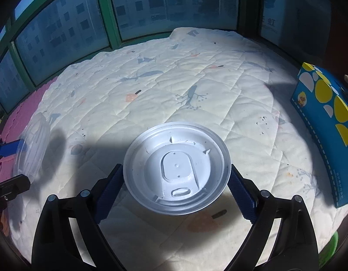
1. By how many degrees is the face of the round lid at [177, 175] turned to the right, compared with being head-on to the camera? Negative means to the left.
-7
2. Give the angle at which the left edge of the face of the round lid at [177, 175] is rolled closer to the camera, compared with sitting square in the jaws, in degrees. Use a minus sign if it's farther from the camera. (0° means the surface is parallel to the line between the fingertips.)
-8
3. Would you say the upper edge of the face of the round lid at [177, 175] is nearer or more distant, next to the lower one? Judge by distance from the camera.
More distant
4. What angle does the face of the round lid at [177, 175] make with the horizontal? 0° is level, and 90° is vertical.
5 deg
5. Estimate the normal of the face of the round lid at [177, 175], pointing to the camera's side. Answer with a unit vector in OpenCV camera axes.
x=-0.13, y=-0.62, z=-0.77
